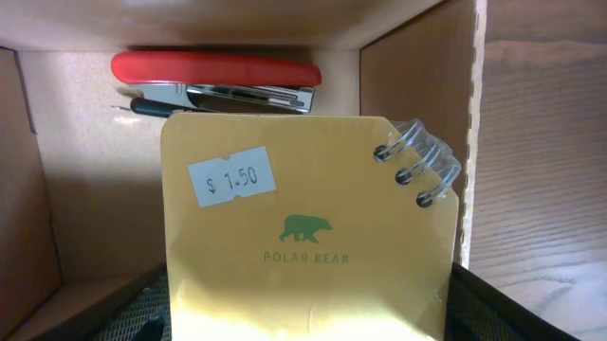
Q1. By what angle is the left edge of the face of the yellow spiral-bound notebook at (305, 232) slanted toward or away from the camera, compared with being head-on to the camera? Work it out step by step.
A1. Normal (right, down, forward): [0.01, 0.10, -0.99]
Result: Toward by 1°.

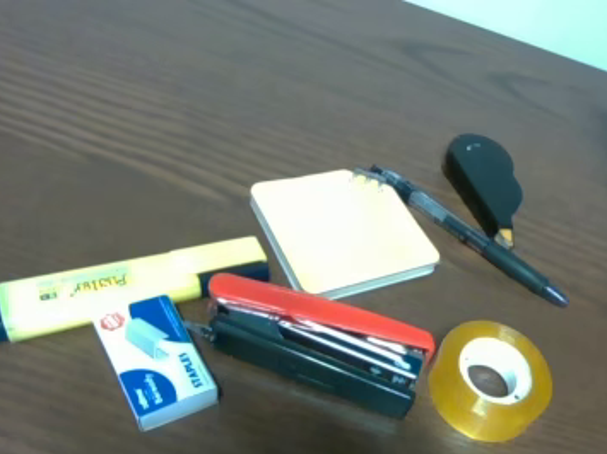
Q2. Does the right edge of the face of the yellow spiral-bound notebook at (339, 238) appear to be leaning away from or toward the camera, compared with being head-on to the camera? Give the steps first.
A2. Normal (right, down, forward): [0.11, -0.69, -0.72]
Result: Away.

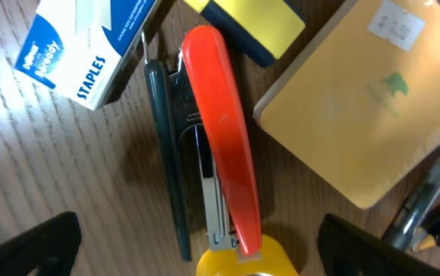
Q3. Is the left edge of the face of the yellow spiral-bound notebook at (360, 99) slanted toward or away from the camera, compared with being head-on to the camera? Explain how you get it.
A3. Normal (right, down, forward): [0.15, 0.34, -0.93]
Result: Toward.

